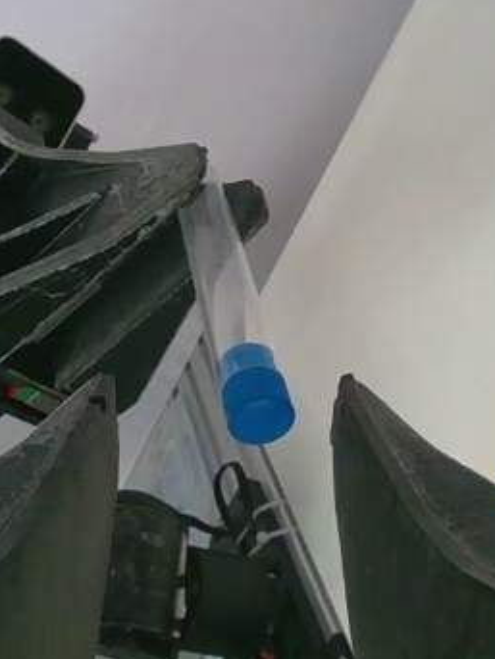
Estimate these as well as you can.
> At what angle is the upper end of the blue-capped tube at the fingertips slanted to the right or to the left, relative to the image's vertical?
left by 15 deg
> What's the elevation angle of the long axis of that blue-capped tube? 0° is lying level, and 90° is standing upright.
4 deg
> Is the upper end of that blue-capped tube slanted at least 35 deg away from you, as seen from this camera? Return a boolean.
true
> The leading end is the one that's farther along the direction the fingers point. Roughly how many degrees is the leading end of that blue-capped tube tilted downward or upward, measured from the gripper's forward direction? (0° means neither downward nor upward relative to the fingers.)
down by 11 deg
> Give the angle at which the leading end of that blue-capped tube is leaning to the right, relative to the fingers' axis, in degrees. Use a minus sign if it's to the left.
-10
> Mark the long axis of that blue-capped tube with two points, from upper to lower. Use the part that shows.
(195,183) and (267,443)
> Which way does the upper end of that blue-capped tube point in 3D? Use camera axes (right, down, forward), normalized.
[-0.19, -0.66, 0.73]
